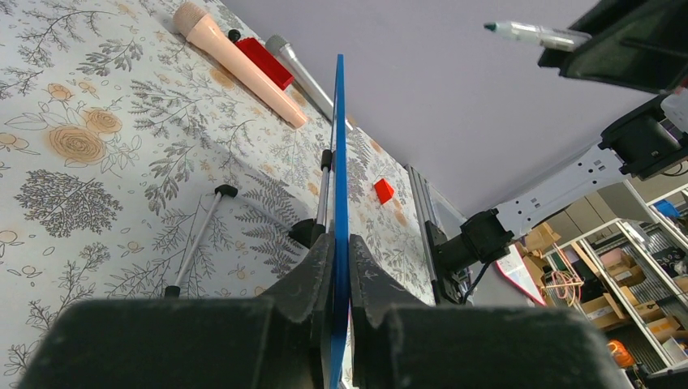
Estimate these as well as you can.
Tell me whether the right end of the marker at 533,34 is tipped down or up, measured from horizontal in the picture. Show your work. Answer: Ends: right 588,44; left 483,26
Result: Down
